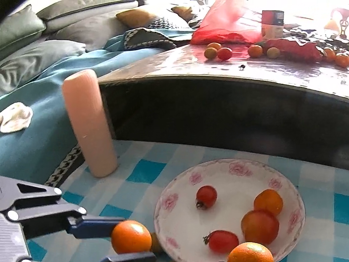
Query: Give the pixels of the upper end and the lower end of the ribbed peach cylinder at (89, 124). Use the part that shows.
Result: (76, 72) and (107, 175)
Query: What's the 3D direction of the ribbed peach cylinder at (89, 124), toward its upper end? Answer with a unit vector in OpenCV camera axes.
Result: [-0.13, -0.87, -0.47]
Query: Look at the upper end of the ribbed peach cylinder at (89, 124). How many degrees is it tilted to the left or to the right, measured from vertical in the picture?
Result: 17° left
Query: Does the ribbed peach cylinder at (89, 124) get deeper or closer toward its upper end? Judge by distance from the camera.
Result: Closer
